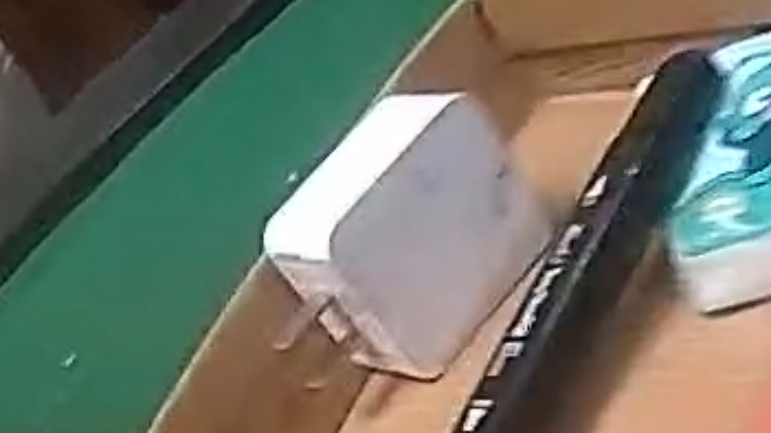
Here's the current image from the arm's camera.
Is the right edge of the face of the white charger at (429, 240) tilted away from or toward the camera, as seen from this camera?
away

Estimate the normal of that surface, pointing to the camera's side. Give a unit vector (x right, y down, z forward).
(0.59, 0.04, -0.81)

